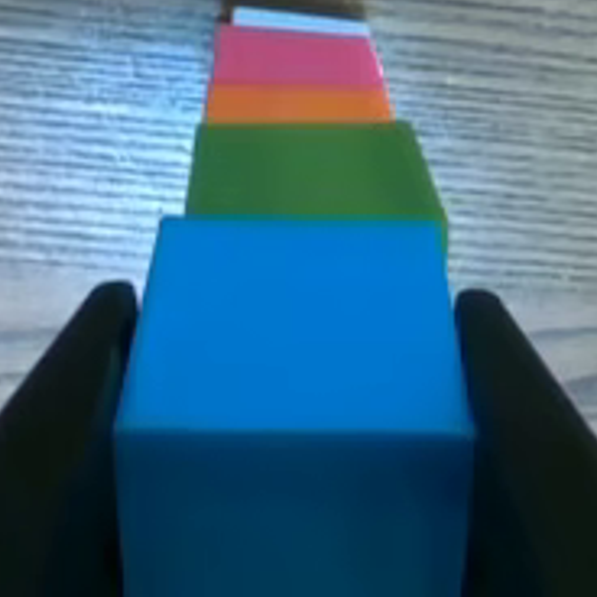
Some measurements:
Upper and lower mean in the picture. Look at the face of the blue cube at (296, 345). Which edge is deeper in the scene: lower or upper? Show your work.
Normal (right, down, forward): x=0.03, y=-0.74, z=-0.67
Result: Upper
